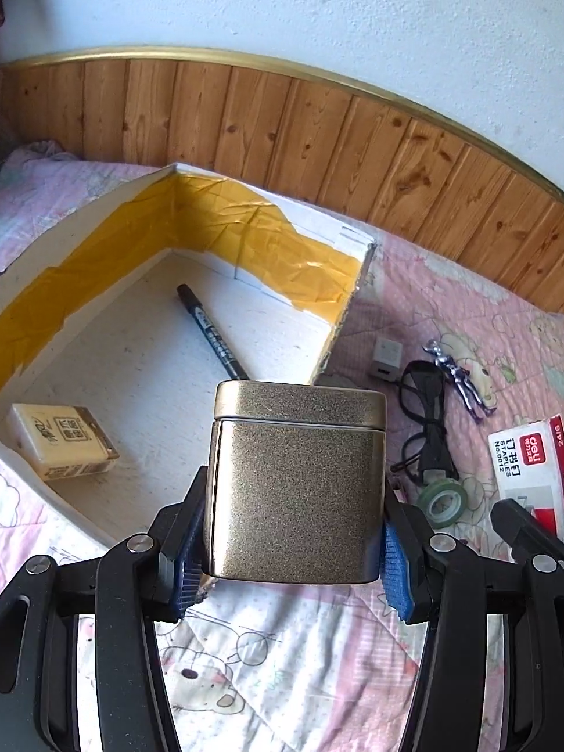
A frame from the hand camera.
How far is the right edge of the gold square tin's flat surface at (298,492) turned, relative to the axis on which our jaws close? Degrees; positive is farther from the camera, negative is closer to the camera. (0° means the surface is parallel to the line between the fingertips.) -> 1
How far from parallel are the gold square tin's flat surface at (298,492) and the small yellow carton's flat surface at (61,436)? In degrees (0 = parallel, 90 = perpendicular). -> 71°
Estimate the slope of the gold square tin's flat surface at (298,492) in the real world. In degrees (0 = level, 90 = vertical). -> 23°
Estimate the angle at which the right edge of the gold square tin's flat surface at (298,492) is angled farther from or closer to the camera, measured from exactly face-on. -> farther from the camera by 3°
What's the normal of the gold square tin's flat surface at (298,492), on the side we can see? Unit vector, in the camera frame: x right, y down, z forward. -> x=0.01, y=-0.26, z=-0.97
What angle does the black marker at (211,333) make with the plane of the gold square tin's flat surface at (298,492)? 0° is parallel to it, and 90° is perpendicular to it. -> 9°
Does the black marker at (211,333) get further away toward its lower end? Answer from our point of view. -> no
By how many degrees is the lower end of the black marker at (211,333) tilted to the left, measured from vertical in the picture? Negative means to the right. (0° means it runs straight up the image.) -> -32
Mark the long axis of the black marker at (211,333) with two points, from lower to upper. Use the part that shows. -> (242,383) and (180,284)
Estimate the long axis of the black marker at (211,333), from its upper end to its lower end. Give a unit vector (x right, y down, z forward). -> x=0.54, y=0.76, z=-0.37
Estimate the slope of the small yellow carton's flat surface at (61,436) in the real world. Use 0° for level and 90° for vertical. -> 48°
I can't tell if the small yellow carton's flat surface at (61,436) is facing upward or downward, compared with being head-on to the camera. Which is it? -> upward
